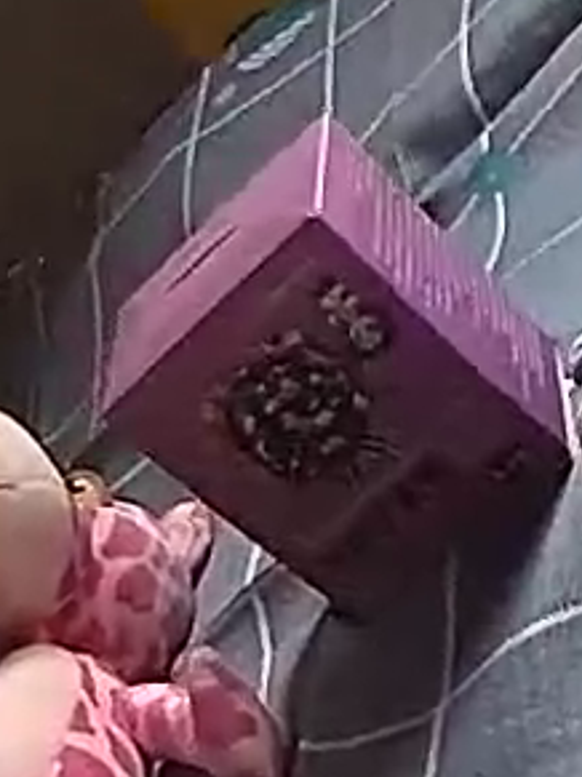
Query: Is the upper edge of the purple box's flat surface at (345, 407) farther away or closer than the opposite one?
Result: closer
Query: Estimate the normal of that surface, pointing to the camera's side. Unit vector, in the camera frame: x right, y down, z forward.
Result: [-0.04, 0.60, -0.80]
